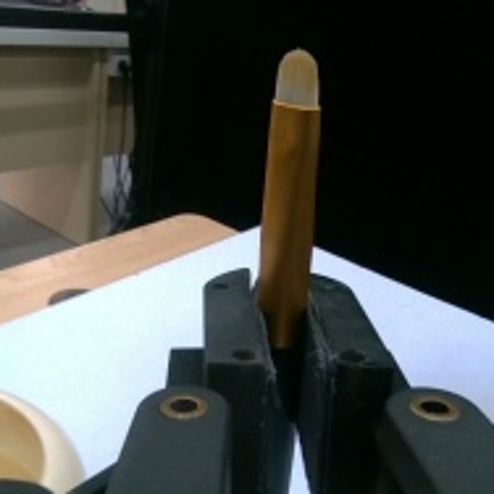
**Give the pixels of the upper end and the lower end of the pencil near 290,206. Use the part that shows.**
301,51 and 279,348

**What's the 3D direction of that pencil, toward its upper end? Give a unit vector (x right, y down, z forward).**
[0.05, -0.98, -0.21]

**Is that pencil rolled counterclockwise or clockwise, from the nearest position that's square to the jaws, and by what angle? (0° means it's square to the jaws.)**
2 degrees clockwise

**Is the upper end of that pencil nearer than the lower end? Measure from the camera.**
yes

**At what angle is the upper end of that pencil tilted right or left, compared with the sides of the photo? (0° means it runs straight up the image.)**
4 degrees right

